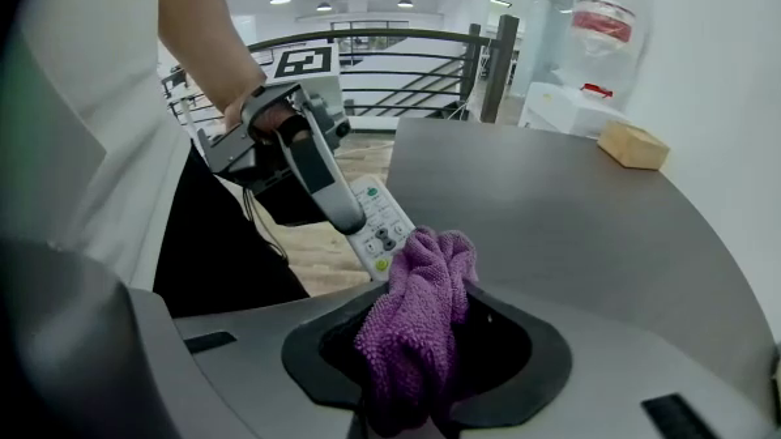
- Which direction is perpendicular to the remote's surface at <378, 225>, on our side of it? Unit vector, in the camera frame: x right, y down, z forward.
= x=-0.02, y=-0.36, z=-0.93
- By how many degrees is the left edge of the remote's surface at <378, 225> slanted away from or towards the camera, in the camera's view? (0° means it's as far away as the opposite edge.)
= 5° away.
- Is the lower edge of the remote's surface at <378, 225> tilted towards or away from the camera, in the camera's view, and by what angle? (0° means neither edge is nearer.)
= 19° towards.
